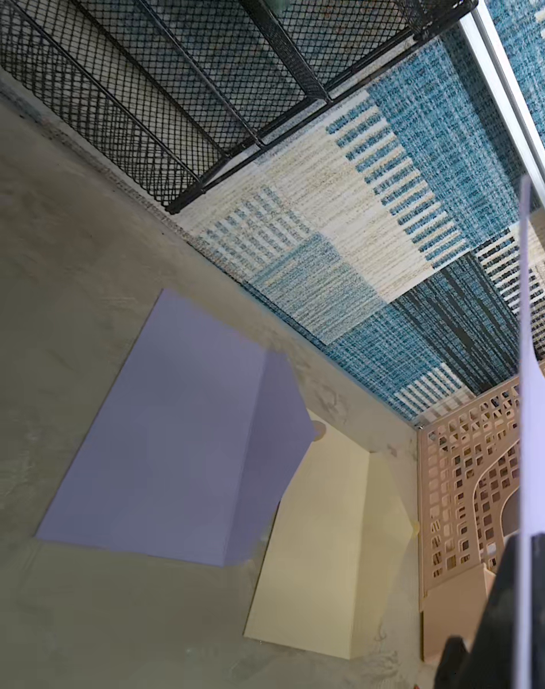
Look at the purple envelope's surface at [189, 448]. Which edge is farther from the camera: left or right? Right
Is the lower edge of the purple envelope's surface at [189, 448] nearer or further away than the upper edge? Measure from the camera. Nearer
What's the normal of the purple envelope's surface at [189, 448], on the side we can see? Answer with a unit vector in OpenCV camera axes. x=0.65, y=-0.49, z=-0.58
